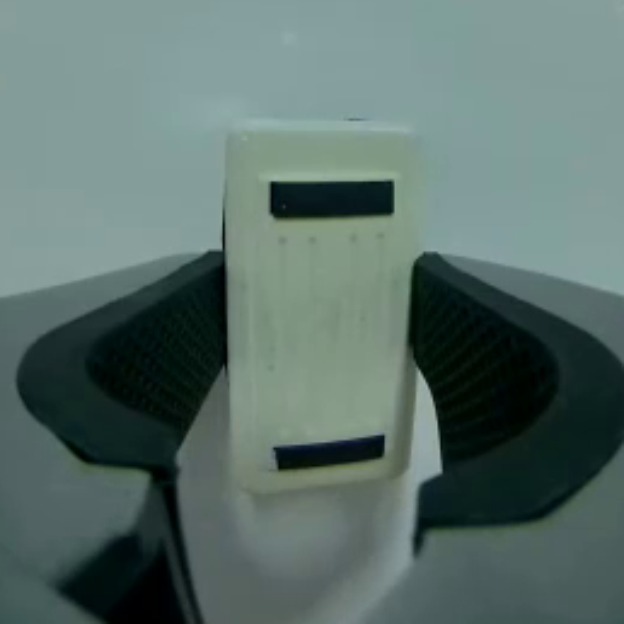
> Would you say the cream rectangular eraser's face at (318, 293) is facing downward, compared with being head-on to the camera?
yes
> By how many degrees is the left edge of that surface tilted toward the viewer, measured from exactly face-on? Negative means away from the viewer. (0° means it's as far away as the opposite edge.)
6
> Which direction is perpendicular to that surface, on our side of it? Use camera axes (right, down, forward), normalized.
(0.08, 0.39, -0.92)
